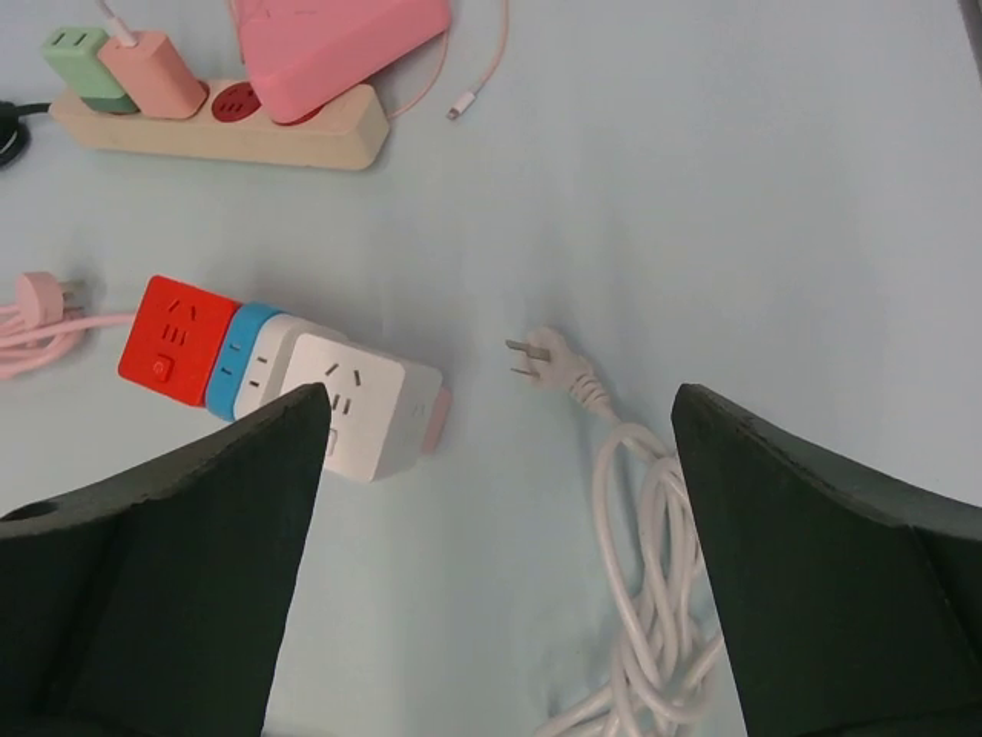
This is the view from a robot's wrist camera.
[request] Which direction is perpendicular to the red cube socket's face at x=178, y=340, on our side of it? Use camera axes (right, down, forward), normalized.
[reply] [-0.28, -0.13, -0.95]
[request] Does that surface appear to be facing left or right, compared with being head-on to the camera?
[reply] Left
